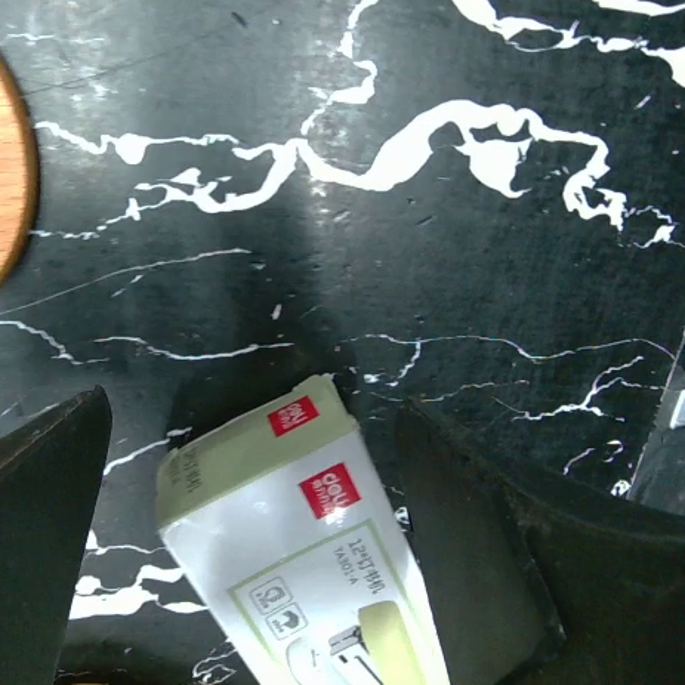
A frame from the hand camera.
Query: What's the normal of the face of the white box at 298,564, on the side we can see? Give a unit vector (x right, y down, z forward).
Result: (0.21, 0.29, -0.93)
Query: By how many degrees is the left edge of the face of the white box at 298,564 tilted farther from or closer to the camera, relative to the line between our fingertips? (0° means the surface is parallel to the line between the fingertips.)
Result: closer to the camera by 4 degrees
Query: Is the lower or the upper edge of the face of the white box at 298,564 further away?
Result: the lower edge
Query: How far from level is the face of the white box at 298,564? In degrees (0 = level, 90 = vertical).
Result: 5 degrees
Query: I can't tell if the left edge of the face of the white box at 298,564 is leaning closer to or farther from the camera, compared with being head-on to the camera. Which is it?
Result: closer to the camera
